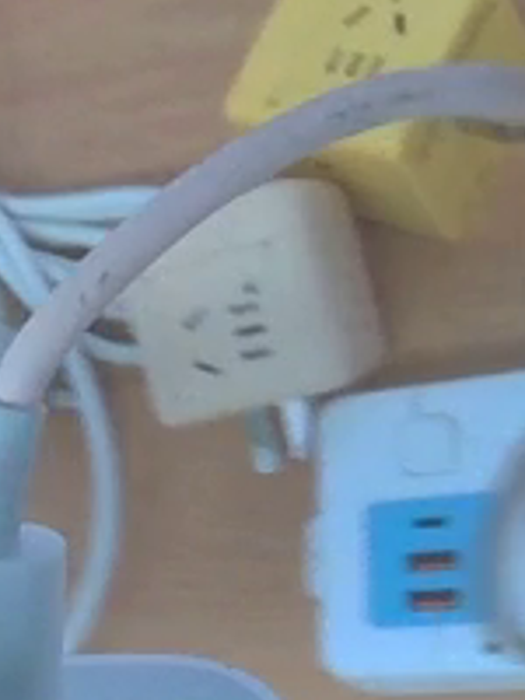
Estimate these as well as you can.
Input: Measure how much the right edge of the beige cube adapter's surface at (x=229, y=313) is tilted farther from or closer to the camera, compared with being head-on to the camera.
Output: closer to the camera by 17°
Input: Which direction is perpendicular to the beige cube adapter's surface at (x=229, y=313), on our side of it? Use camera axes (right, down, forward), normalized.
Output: (-0.28, 0.09, -0.96)
